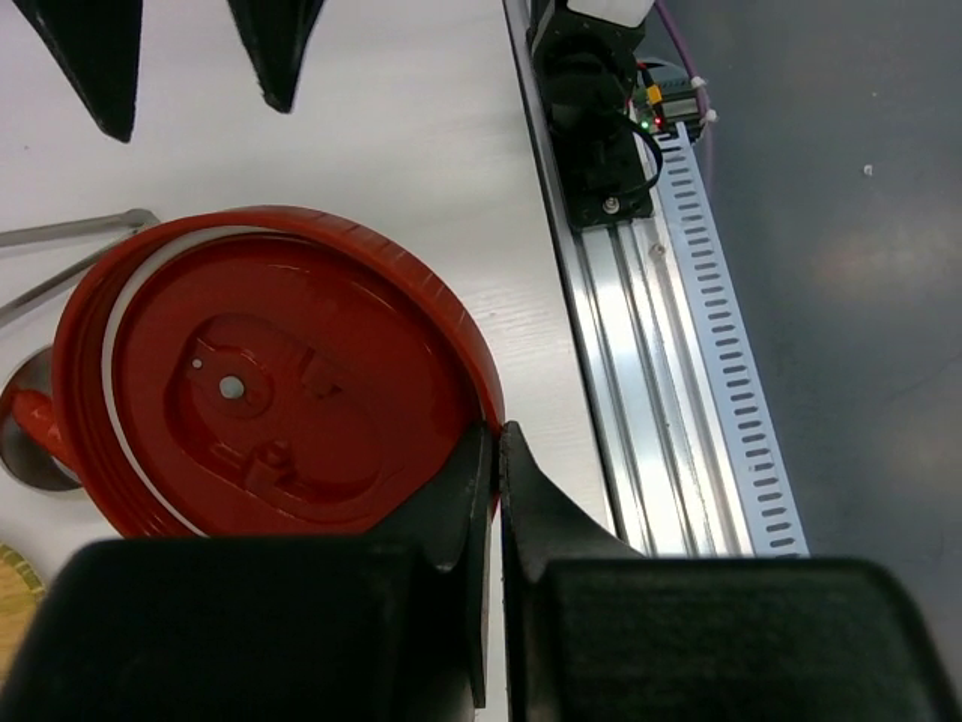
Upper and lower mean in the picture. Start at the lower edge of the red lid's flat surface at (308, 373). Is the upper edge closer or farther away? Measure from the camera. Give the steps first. Normal (right, down, forward): (-0.16, 0.42, -0.89)
Result: closer
